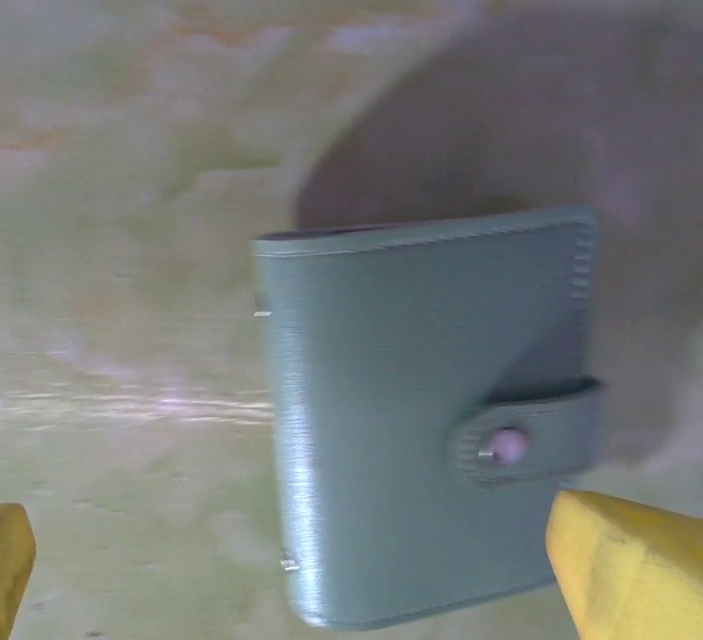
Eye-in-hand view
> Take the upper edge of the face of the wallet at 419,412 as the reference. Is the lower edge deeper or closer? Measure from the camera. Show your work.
Normal (right, down, forward): x=0.21, y=0.30, z=-0.93
Result: deeper
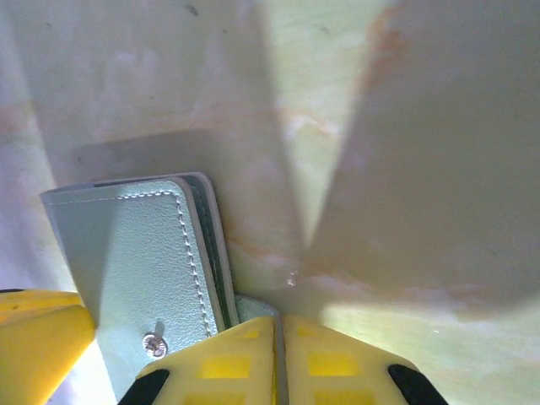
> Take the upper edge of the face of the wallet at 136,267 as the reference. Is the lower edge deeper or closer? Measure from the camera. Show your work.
Normal (right, down, forward): x=-0.44, y=0.30, z=-0.85
Result: deeper
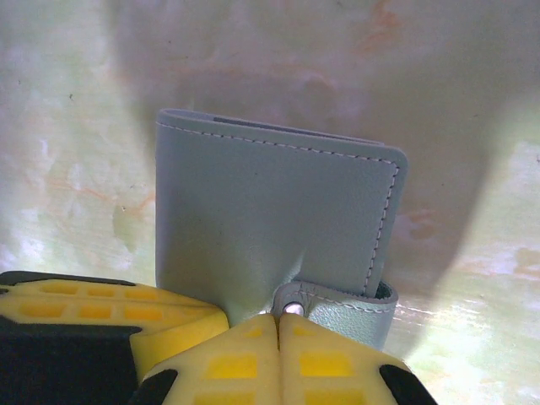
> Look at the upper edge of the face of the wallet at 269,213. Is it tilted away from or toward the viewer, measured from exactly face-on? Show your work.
Normal (right, down, forward): x=-0.34, y=0.24, z=-0.91
Result: toward
